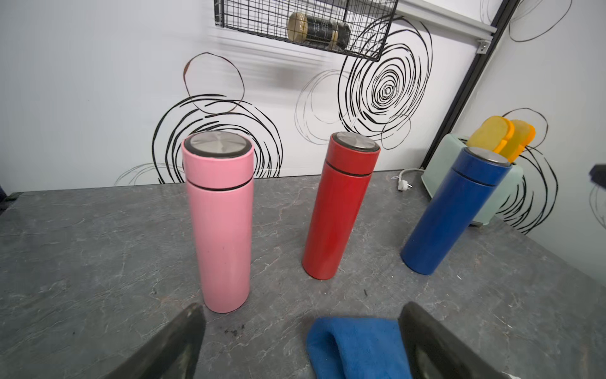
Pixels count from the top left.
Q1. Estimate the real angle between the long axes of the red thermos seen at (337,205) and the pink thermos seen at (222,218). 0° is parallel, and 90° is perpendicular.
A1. 2°

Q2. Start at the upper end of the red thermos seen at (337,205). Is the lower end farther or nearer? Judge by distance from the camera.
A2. Farther

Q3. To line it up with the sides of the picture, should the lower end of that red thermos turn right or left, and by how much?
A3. Turn it right by 17°

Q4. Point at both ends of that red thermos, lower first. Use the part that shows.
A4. (314,278) and (359,134)

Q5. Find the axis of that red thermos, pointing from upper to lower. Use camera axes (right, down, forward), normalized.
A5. (-0.17, 0.83, 0.53)

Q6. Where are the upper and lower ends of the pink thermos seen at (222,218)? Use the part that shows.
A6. (217,130) and (228,312)

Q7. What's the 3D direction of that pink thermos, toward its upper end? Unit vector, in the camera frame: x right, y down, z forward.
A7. (0.15, -0.84, -0.52)

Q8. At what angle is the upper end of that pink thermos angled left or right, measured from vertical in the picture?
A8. Left by 3°

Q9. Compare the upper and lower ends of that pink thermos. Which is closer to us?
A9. Upper

